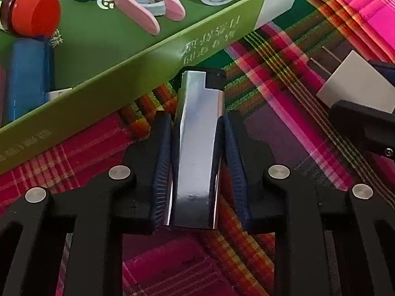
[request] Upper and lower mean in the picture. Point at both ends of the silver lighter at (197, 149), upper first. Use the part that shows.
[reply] (202, 68) and (190, 229)
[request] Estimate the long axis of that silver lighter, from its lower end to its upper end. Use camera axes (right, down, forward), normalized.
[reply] [0.07, -0.97, 0.25]
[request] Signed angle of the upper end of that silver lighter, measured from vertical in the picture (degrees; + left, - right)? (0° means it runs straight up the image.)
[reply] -4
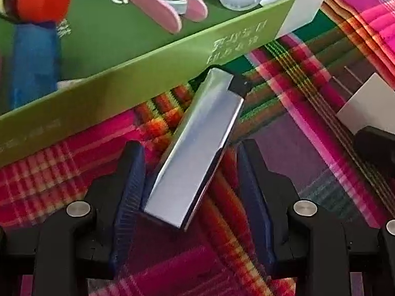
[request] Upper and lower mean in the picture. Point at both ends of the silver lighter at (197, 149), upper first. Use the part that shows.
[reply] (231, 72) and (163, 224)
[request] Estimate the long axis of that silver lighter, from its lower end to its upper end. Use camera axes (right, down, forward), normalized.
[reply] [0.38, -0.86, 0.35]
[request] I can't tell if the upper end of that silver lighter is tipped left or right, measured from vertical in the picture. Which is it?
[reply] Right.
